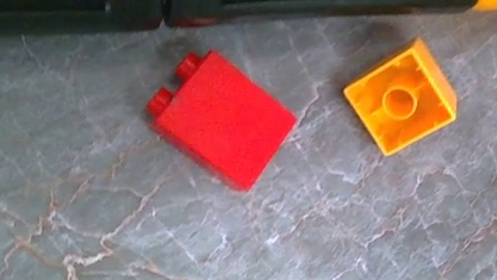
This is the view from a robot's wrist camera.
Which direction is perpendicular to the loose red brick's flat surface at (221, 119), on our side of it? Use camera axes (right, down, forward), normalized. x=0.28, y=-0.09, z=-0.95
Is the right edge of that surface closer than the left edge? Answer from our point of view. no
